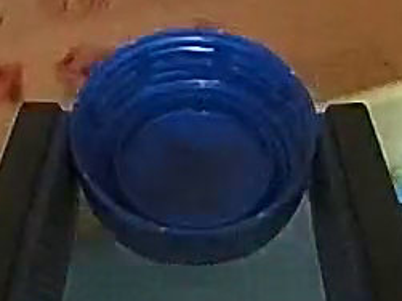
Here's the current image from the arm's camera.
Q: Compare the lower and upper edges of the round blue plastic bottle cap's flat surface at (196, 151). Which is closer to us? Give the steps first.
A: Normal (right, down, forward): (0.04, -0.24, -0.97)
Result: The lower edge
